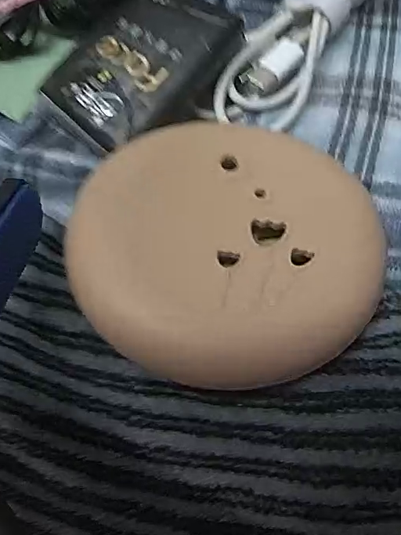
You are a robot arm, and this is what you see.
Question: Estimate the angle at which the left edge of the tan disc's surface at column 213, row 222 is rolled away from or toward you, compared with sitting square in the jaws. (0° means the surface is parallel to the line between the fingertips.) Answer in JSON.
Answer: {"direction": "toward", "degrees": 3}

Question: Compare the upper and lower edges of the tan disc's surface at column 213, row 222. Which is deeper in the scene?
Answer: Upper

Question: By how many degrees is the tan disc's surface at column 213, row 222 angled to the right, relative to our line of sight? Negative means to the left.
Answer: 2

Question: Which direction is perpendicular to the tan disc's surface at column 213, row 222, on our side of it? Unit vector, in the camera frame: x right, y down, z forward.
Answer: (0.01, -0.47, -0.88)

